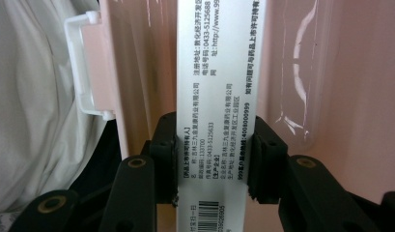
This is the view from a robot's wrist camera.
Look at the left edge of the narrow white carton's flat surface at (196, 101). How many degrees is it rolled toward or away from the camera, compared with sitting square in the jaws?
Away by 2°.
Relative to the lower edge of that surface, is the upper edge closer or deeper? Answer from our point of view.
Closer.
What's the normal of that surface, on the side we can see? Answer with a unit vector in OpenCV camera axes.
x=0.01, y=0.26, z=-0.97
